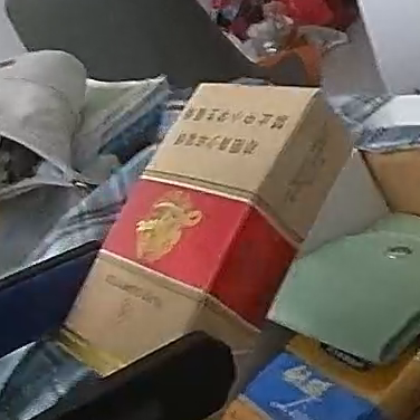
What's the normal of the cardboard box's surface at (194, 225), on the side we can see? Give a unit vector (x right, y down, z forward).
x=-0.62, y=-0.53, z=-0.58

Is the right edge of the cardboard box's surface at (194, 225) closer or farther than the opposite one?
Closer.

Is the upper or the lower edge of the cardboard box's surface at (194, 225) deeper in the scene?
Upper.

